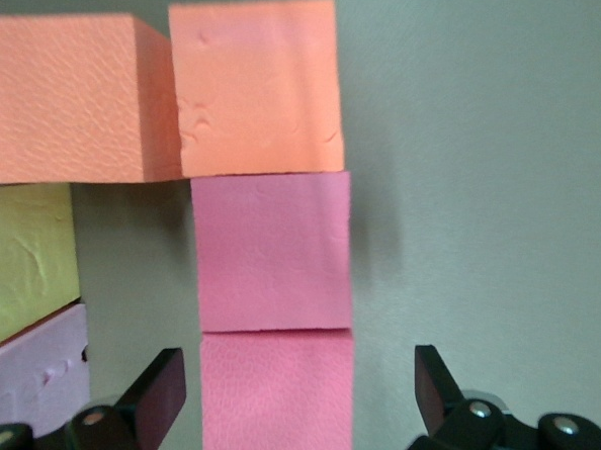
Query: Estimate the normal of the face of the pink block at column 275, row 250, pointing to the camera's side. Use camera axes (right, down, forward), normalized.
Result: x=-0.06, y=0.15, z=-0.99
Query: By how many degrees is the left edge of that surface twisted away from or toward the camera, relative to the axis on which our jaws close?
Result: 0 degrees.
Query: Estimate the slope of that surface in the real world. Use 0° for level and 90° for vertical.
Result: 1 degree.
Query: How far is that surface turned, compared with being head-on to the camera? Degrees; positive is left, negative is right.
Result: 7
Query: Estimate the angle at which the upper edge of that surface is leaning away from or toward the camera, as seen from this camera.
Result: 12 degrees toward.
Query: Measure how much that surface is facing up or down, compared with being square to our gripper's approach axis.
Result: 0 degrees.
